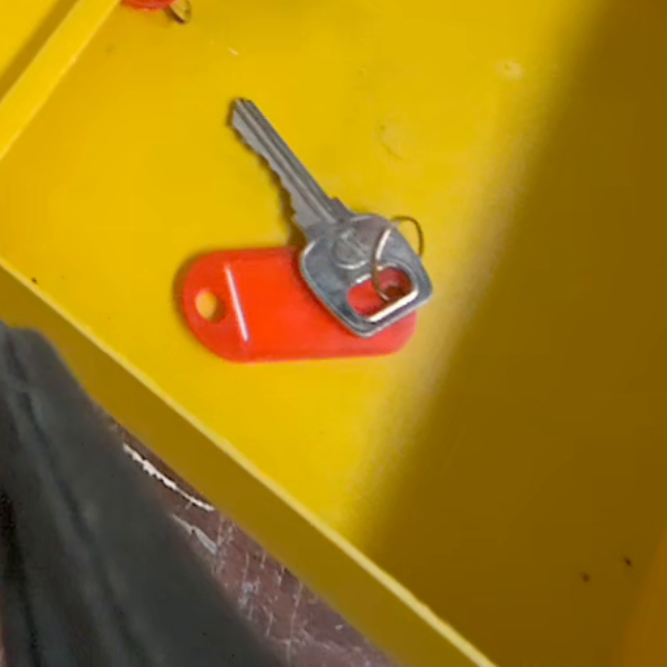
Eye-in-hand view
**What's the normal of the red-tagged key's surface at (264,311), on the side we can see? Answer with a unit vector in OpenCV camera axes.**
x=0.27, y=-0.17, z=-0.95

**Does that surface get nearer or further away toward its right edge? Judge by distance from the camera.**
further away

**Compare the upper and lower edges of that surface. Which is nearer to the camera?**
lower

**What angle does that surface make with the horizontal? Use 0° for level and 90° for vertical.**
3 degrees

